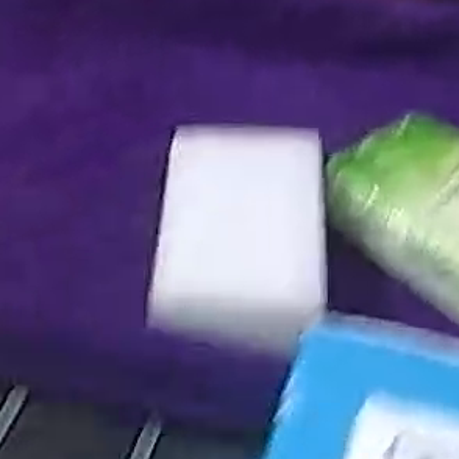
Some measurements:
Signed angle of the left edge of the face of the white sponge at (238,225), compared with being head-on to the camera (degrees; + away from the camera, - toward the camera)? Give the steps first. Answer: Normal (right, down, forward): [-0.02, -0.74, -0.67]
Result: 1
